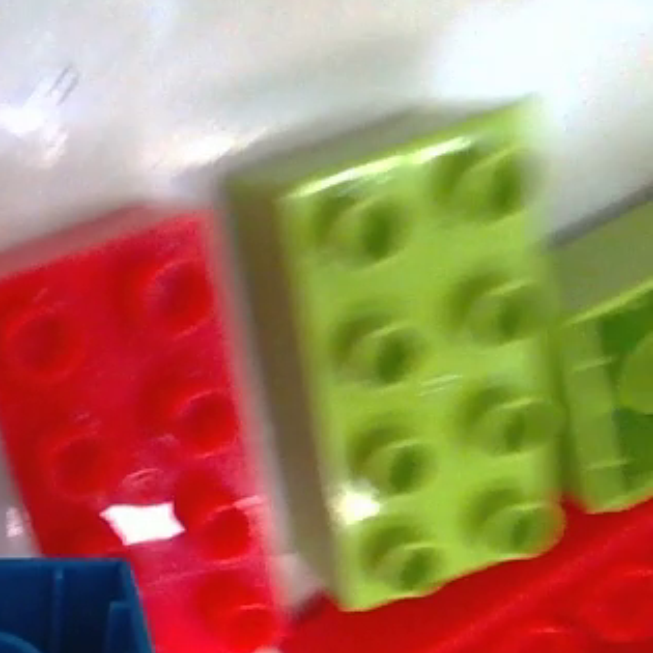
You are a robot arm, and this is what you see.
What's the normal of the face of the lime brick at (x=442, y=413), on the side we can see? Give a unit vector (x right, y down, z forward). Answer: (0.47, 0.23, -0.85)
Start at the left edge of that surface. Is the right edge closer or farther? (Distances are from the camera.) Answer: farther
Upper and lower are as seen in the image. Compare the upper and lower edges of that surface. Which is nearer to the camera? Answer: the upper edge
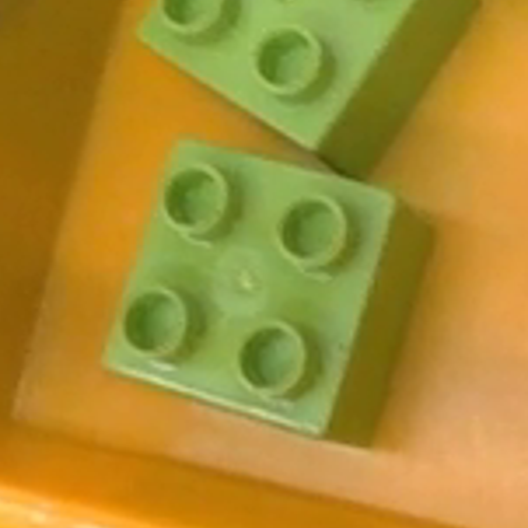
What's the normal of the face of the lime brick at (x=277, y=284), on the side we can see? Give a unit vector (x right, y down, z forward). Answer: (-0.33, -0.18, -0.93)
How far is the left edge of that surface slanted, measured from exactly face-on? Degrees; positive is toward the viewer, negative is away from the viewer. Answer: -19
